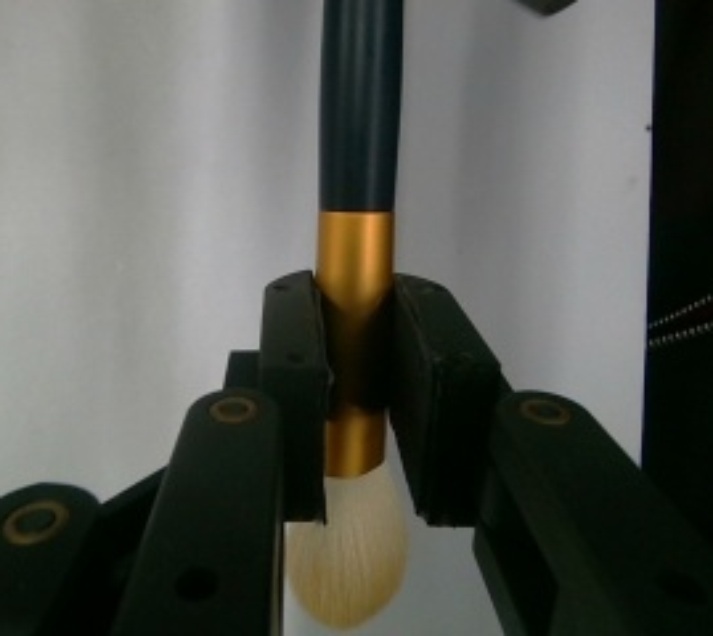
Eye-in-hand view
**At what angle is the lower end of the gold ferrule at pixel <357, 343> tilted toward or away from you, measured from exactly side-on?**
18° away

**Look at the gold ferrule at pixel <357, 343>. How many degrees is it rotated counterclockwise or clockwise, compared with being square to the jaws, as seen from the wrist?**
3° CCW

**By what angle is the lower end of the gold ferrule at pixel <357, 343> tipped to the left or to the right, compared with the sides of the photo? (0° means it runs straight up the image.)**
1° right

